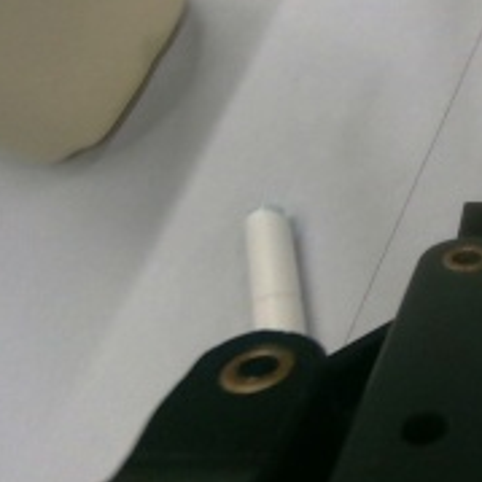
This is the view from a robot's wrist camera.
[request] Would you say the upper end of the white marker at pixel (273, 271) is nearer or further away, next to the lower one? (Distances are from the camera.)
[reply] Further away
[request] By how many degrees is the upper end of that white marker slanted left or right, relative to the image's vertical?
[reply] Left by 7 degrees
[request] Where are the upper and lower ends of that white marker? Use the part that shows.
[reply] (266, 205) and (281, 337)
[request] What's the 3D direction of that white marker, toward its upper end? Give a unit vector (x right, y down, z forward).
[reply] x=-0.09, y=-0.94, z=0.33
